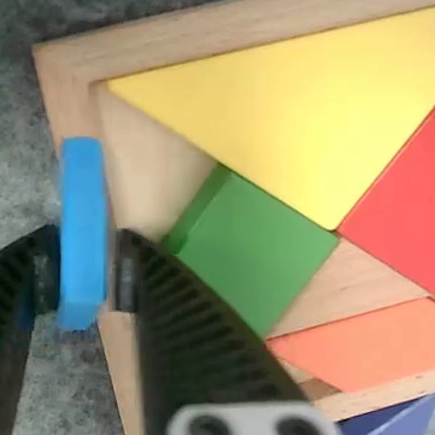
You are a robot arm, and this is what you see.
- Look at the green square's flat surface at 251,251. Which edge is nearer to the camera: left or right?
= The left edge.
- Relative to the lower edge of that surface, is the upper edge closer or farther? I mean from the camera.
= Closer.
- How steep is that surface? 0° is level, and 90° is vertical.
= 3 deg.
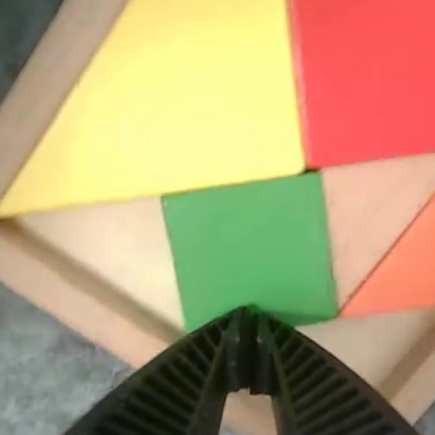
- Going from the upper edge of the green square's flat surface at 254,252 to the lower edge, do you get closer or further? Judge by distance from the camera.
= Further.
